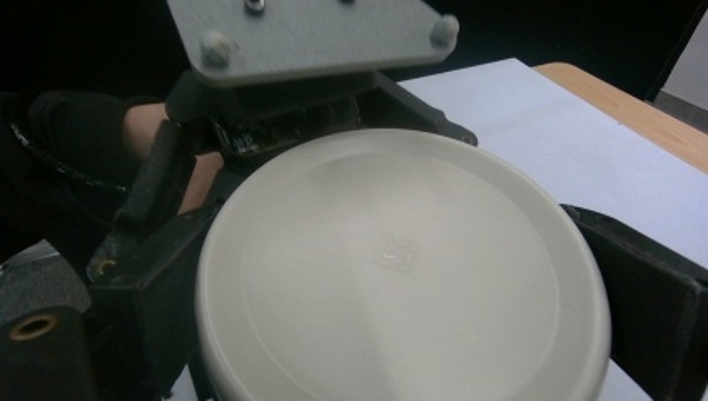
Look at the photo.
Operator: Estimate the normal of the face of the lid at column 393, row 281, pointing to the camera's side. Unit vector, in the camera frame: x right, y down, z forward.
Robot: x=0.02, y=-0.61, z=-0.79
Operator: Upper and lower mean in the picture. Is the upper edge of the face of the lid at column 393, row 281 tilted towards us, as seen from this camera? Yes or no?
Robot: No.
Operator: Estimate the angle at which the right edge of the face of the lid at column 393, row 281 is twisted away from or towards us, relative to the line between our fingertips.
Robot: Away by 1°.
